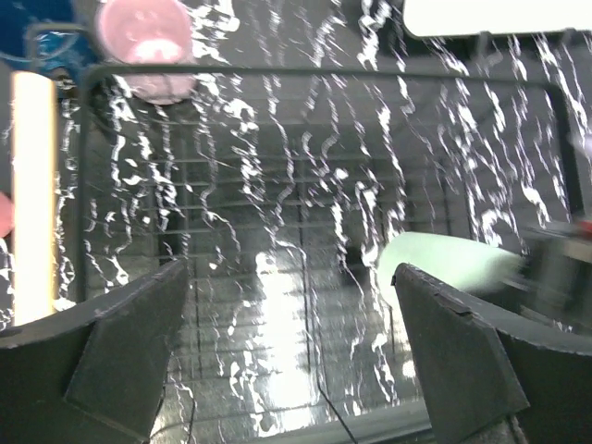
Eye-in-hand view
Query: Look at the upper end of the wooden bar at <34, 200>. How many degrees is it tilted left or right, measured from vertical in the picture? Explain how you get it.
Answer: Ends: upper <33, 73>; lower <34, 323>
Result: 0 deg
